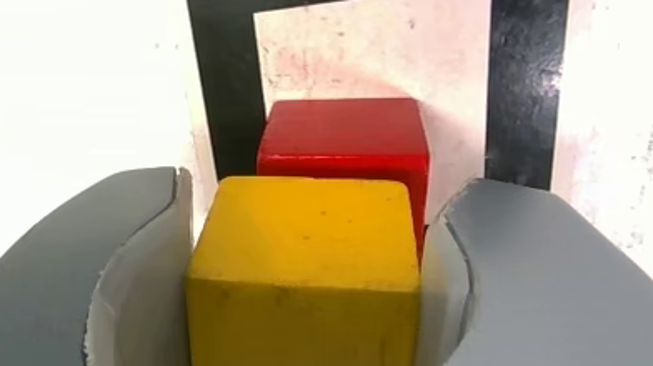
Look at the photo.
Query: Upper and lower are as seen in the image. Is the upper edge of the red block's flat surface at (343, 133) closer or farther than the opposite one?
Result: Farther
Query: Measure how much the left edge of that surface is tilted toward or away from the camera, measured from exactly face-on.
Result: 0 degrees
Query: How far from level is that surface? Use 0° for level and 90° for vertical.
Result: 89 degrees
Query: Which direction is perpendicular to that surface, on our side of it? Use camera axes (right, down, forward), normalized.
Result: x=0.00, y=-0.89, z=-0.45
